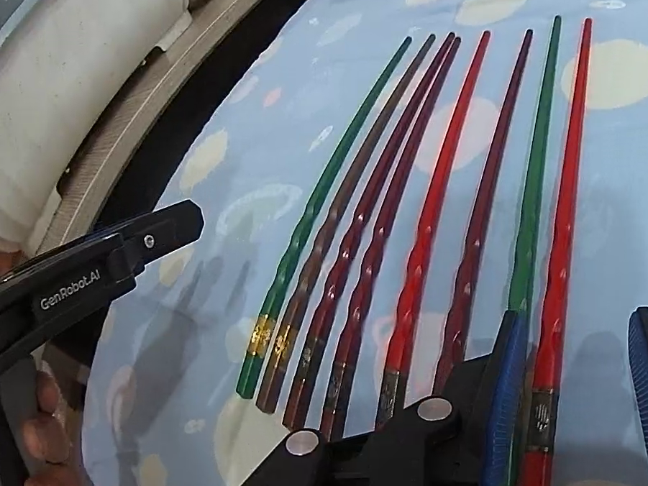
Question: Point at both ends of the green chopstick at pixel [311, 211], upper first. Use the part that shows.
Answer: [410, 36] and [243, 398]

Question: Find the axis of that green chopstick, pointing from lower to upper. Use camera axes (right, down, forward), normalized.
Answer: (0.39, -0.86, 0.33)

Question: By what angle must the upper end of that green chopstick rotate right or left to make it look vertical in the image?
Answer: turn it left by 25°

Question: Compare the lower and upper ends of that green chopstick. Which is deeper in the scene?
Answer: the upper end

